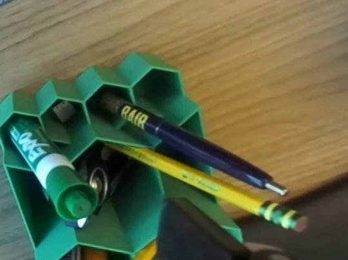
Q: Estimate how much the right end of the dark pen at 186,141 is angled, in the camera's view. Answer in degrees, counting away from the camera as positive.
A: -36
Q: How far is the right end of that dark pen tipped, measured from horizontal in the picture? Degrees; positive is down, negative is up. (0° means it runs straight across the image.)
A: 27
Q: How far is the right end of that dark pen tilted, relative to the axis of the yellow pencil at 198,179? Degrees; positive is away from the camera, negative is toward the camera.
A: 4
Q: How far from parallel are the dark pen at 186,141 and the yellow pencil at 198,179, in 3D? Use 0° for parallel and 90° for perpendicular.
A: 7°.
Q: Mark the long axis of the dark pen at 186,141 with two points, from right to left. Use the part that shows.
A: 286,193 and 99,97
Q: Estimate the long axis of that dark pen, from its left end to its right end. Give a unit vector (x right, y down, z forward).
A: (0.70, 0.39, -0.60)
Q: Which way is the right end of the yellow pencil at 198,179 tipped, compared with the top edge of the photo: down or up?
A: Down.
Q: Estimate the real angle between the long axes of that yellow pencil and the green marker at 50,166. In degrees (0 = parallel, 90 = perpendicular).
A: 15°.
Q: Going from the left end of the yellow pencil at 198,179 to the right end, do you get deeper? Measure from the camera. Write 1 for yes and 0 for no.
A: 0
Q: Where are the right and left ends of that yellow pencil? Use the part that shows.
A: 305,226 and 109,140
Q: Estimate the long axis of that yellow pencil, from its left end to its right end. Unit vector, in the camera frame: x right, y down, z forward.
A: (0.71, 0.29, -0.65)
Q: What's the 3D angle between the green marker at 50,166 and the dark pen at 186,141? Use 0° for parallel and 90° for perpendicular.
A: 15°.
